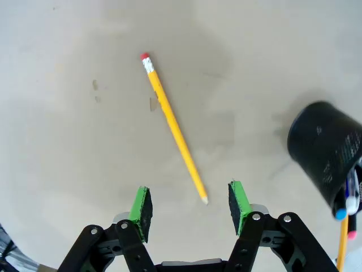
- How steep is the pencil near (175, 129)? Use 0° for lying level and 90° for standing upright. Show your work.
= Ends: upper (143, 53); lower (207, 204)
Axis, lower to upper (right, down, forward): [-0.35, -0.83, -0.42]
Up: [0.00, 0.43, -0.90]
Result: 1 deg
